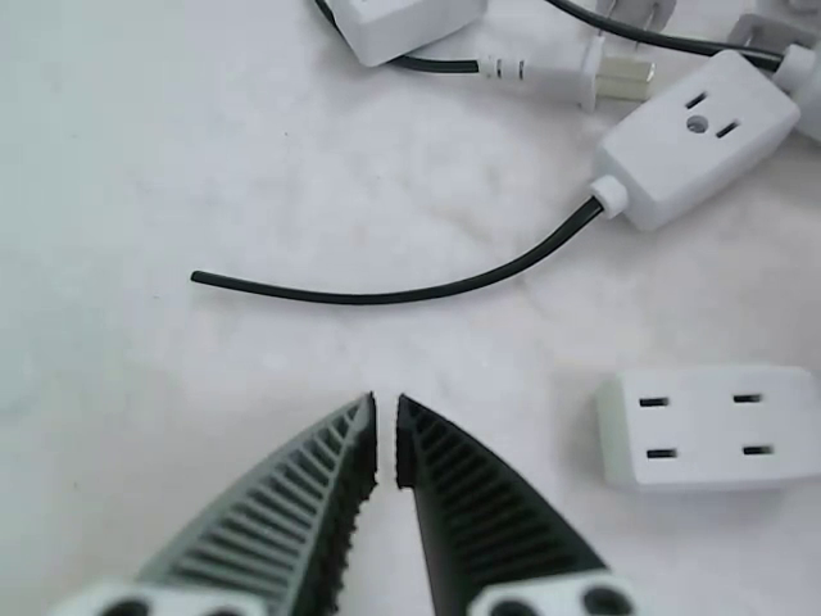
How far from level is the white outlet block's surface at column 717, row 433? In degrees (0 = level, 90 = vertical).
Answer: 3°
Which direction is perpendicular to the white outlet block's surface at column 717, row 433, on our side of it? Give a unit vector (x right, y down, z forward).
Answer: x=-0.15, y=-0.32, z=-0.94
